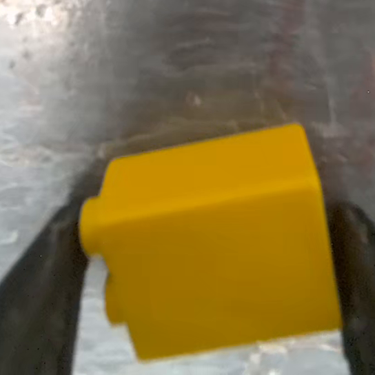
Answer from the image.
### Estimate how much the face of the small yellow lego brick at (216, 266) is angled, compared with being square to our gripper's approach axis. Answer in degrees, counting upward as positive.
15

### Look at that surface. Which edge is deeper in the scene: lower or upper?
lower

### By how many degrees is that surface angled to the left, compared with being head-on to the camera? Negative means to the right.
2

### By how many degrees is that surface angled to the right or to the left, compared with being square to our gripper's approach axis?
1 degree left

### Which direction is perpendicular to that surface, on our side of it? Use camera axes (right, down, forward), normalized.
[-0.07, 0.58, -0.81]

